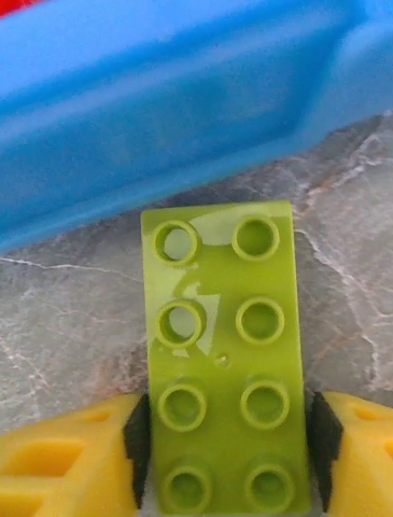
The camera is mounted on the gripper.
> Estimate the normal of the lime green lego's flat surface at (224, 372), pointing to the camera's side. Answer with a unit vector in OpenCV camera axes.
(-0.16, -0.01, -0.99)
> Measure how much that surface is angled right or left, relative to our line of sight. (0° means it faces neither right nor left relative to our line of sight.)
6° left
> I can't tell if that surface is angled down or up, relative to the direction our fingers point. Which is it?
up
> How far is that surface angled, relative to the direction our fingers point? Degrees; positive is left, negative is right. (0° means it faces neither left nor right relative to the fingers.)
5
